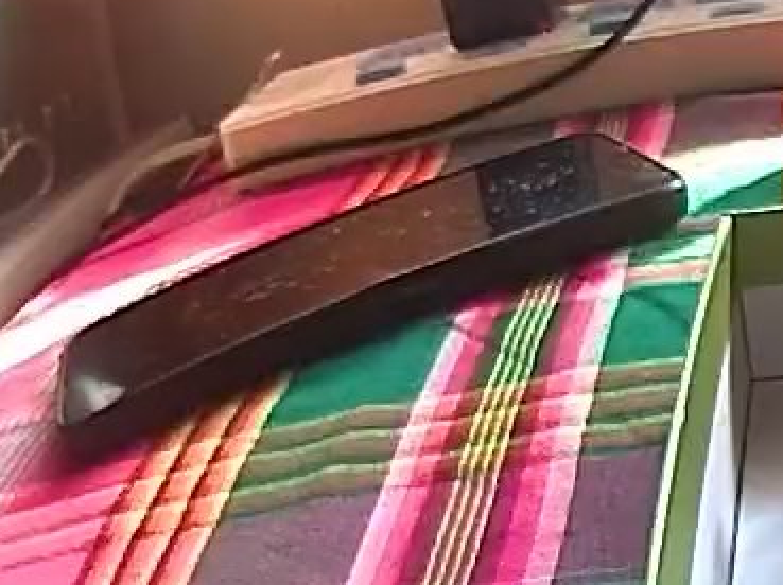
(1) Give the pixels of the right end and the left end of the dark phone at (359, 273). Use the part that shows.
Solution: (677, 165) and (54, 414)
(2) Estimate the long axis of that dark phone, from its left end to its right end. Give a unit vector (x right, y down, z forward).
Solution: [0.94, -0.33, 0.11]
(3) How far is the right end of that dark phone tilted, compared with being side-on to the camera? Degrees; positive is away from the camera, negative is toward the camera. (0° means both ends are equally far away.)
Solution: 6
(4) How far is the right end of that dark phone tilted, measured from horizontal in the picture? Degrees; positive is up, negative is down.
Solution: 22
